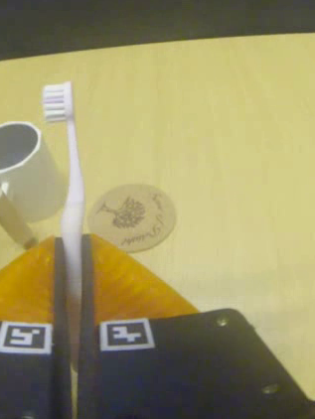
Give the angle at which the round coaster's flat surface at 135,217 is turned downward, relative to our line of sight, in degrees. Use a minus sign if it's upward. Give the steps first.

Normal (right, down, forward): [0.00, -0.51, -0.86]
Result: -29

